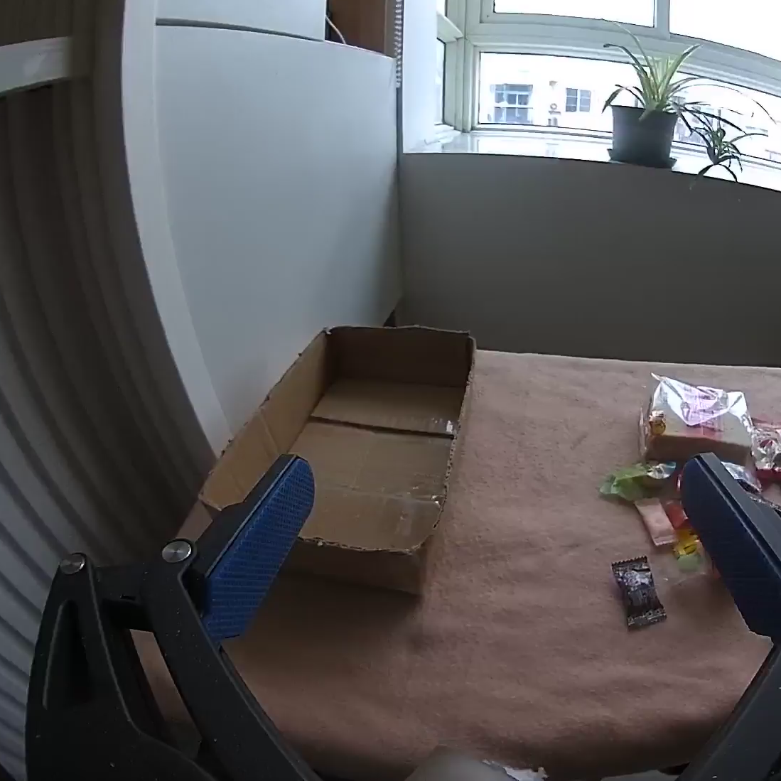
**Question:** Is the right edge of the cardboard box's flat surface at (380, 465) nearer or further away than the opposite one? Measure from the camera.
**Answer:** Nearer.

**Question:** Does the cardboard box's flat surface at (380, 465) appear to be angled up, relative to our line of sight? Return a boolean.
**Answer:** True

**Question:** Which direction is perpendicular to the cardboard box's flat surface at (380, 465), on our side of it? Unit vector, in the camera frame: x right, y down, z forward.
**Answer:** x=-0.10, y=-0.81, z=-0.58

